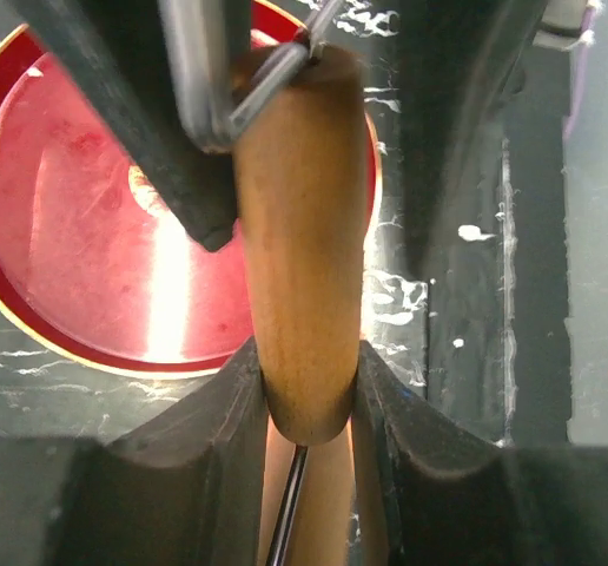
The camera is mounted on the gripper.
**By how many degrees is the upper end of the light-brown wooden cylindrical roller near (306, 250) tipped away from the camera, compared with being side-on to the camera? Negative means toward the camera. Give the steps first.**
Ends: upper (304, 45); lower (309, 445)
Axis, lower to upper (right, down, forward): [-0.01, -0.79, -0.61]
Result: -40

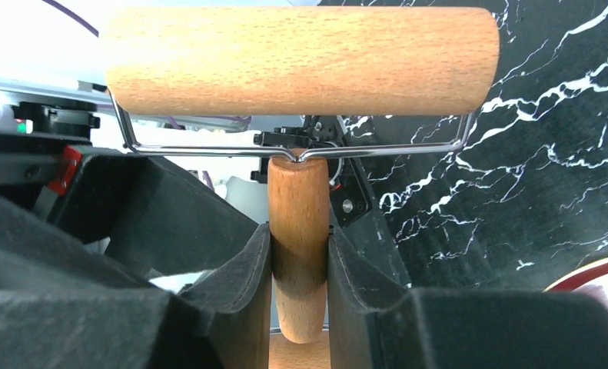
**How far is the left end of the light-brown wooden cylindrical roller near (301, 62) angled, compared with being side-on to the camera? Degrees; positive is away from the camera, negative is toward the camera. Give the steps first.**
Ends: left (102, 58); right (495, 68)
Axis, right to left (right, down, forward): [-1.00, -0.02, 0.00]
Result: 1

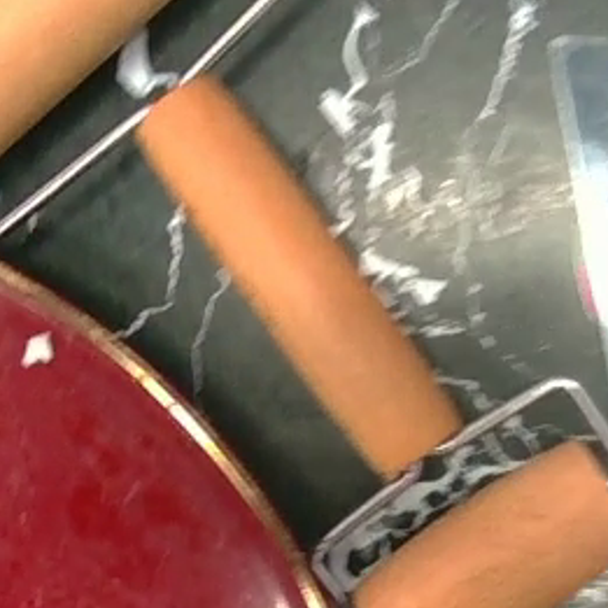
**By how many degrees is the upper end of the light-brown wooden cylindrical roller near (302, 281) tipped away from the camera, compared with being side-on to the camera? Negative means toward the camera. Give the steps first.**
Ends: upper (168, 94); lower (426, 454)
Axis, lower to upper (right, down, forward): [-0.58, -0.80, 0.14]
Result: 10

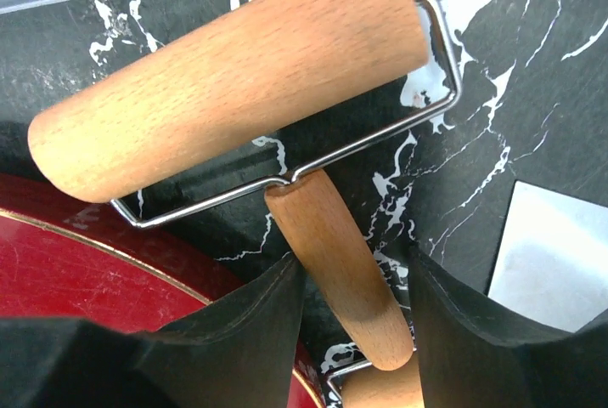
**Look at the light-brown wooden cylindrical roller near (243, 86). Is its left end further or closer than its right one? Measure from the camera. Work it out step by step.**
Ends: left (40, 169); right (418, 16)
Axis, right to left (right, down, forward): [-0.90, 0.29, 0.33]
Result: further

